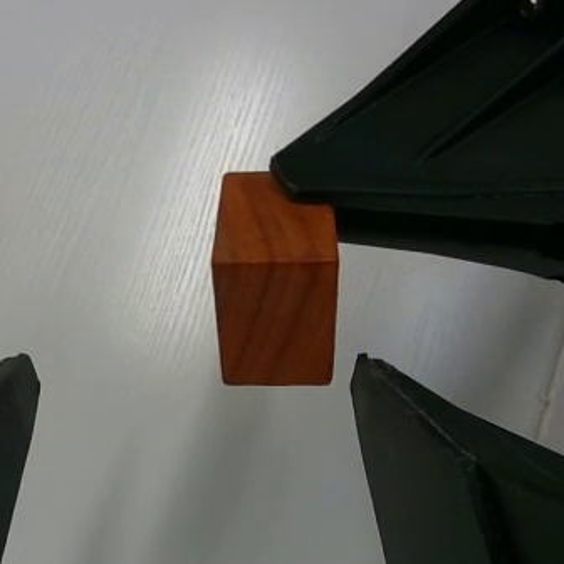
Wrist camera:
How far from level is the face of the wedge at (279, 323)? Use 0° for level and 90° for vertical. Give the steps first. Normal (right, down, forward): (-0.06, 0.57, -0.82)
Up: (0.13, -0.16, -0.98)
Result: 46 degrees
